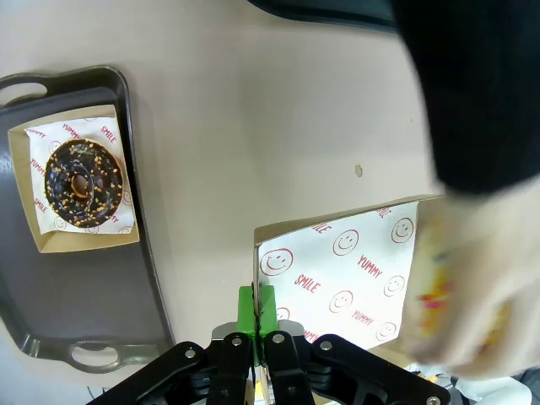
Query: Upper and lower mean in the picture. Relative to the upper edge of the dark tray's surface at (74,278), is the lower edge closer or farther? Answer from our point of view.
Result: farther
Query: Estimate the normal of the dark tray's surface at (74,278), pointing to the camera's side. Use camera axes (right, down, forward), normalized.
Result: (0.19, 0.34, -0.92)
